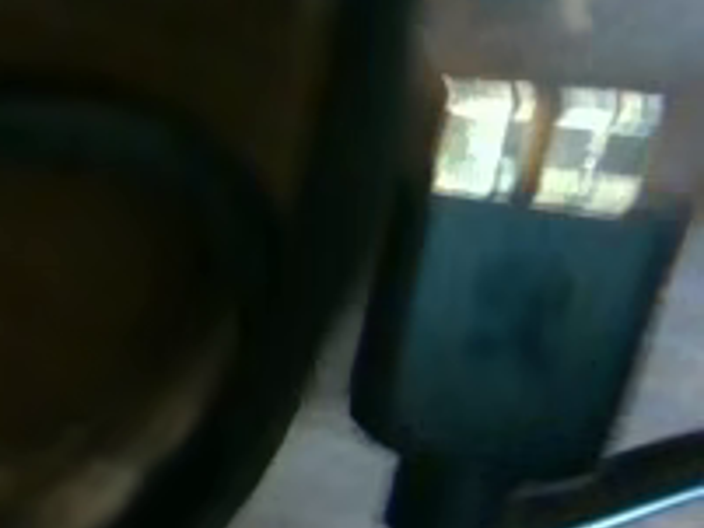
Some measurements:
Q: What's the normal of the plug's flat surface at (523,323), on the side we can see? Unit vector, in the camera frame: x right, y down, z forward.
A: (0.42, 0.44, -0.80)
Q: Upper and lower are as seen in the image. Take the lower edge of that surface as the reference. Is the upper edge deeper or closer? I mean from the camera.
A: closer
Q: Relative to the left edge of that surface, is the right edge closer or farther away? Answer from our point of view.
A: farther away
